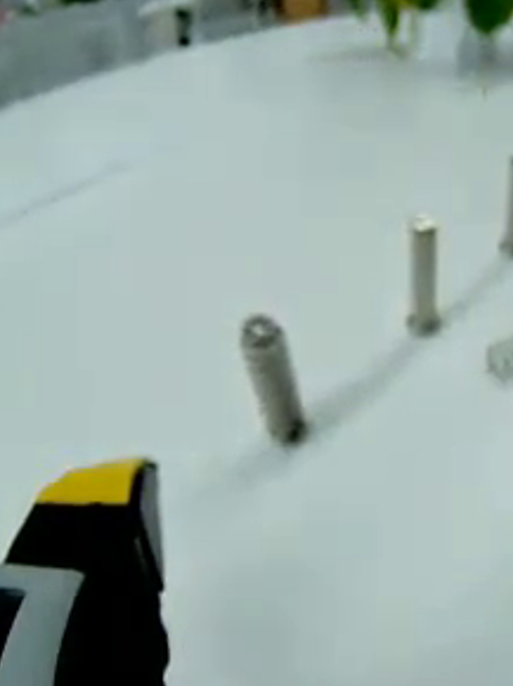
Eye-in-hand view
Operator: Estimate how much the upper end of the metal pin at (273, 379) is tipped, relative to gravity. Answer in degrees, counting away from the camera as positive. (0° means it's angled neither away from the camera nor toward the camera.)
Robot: 0
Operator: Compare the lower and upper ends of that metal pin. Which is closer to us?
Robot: the upper end
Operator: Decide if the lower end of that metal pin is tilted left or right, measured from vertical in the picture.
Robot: right
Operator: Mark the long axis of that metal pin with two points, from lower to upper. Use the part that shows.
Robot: (291, 443) and (256, 315)
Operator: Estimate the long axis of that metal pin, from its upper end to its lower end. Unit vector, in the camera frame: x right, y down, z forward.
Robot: [0.18, 0.72, 0.67]
